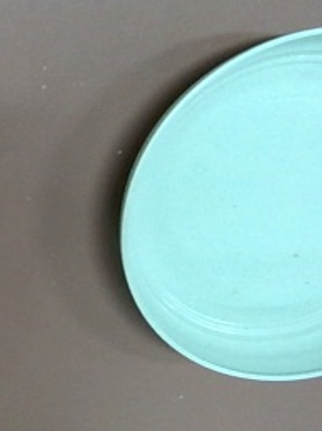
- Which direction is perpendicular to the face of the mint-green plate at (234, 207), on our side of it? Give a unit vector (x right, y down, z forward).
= (0.49, 0.32, -0.81)
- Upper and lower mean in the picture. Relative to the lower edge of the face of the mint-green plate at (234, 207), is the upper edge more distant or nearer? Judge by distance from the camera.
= Nearer
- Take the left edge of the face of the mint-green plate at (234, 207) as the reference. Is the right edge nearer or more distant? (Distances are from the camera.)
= More distant
